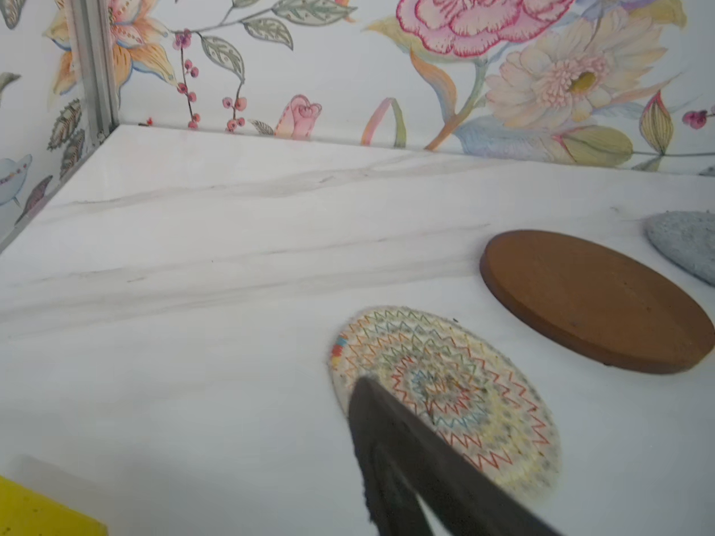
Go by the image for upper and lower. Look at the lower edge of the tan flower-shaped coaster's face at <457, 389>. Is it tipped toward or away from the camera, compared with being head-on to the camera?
Toward.
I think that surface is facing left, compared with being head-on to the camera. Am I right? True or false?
False.
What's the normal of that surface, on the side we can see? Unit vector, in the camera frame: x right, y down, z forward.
(0.23, -0.75, -0.63)
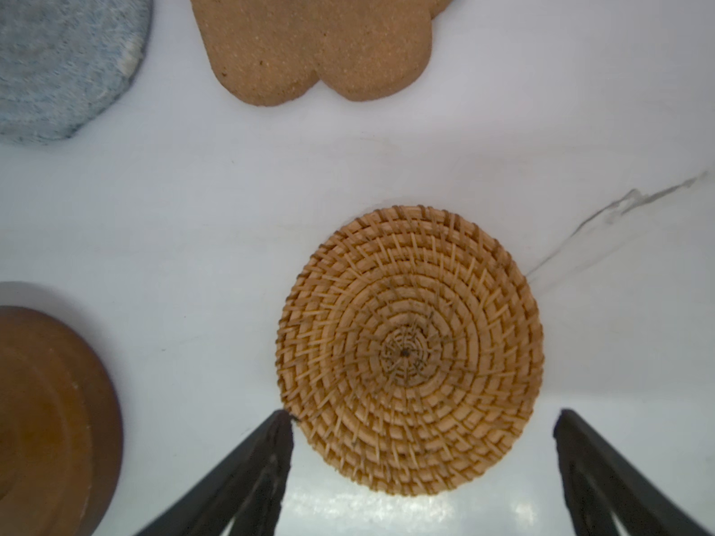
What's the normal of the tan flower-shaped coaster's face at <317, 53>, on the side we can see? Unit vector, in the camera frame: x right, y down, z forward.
(-0.25, 0.01, -0.97)
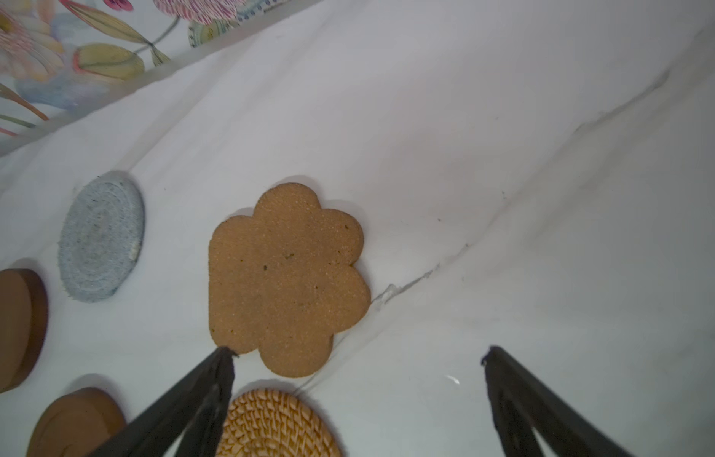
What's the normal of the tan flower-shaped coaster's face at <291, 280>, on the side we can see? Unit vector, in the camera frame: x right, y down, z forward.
(-0.28, -0.14, -0.95)
